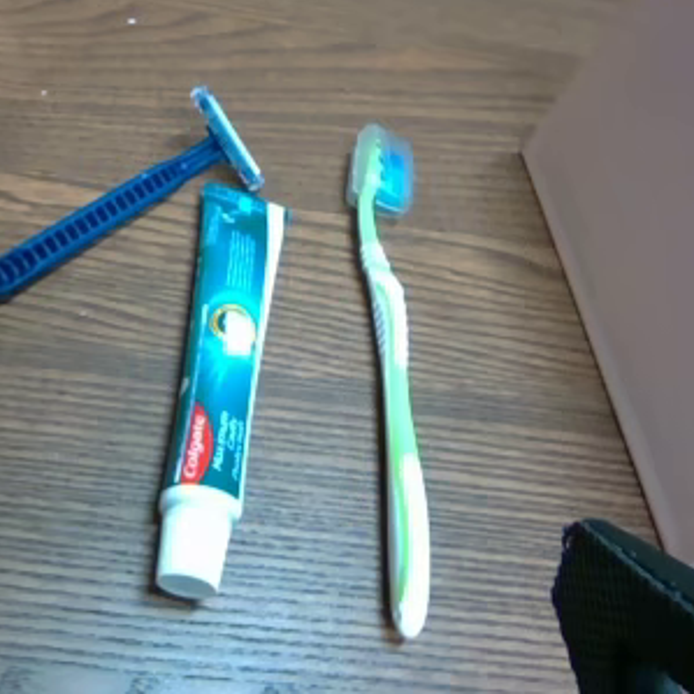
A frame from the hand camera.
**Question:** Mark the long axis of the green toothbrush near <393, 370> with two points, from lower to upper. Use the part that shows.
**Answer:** <420, 637> and <366, 124>

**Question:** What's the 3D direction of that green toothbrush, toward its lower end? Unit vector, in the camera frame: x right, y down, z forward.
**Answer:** x=0.05, y=0.83, z=-0.55

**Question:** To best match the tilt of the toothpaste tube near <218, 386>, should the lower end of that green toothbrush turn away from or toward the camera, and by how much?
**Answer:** turn it 4° toward the camera

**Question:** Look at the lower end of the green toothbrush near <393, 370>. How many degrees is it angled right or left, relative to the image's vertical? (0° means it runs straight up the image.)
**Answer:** 6° right

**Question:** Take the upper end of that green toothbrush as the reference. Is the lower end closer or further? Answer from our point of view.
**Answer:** closer

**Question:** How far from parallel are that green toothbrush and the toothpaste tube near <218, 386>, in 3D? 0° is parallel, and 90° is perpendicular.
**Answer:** 6°

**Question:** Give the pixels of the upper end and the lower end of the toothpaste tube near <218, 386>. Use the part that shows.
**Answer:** <248, 188> and <186, 598>

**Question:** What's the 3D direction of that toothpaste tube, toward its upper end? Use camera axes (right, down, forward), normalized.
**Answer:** x=0.02, y=-0.79, z=0.61

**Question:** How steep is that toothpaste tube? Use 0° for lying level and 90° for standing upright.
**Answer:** 3°

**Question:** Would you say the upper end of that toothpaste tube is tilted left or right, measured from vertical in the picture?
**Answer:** right

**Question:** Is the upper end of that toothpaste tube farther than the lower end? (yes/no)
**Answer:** yes

